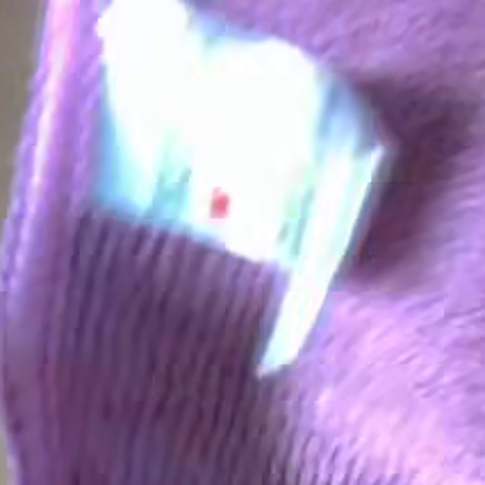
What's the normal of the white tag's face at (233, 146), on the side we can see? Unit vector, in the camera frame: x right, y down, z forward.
x=-0.56, y=0.27, z=-0.78
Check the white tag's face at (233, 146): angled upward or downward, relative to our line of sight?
Down.
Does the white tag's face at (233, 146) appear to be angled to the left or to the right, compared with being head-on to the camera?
Left.
